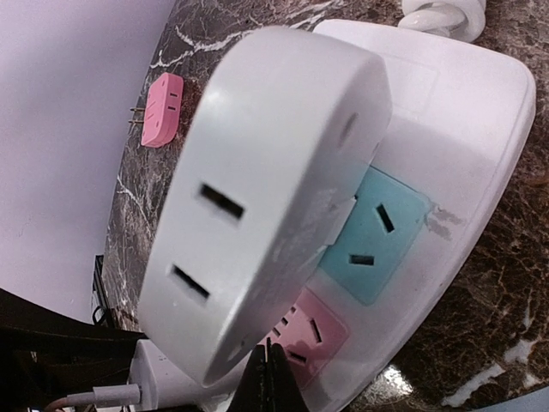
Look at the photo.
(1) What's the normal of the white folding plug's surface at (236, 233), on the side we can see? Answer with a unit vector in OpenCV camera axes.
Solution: (-0.42, 0.10, -0.90)
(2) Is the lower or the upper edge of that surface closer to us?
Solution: the upper edge
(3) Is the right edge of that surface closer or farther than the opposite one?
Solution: closer
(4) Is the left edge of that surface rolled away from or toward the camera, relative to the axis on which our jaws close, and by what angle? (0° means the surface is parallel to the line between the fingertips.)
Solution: away from the camera by 26°
